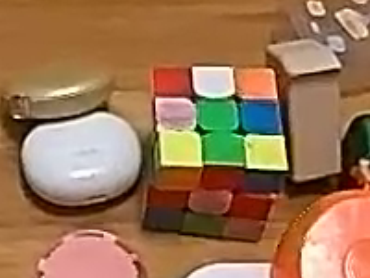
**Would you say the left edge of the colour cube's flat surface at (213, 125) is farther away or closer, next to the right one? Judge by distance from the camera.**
closer

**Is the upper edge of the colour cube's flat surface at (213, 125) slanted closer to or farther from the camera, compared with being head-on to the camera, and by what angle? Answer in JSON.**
{"direction": "farther", "degrees": 37}

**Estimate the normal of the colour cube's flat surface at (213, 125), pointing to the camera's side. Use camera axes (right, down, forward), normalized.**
(0.09, -0.59, -0.80)

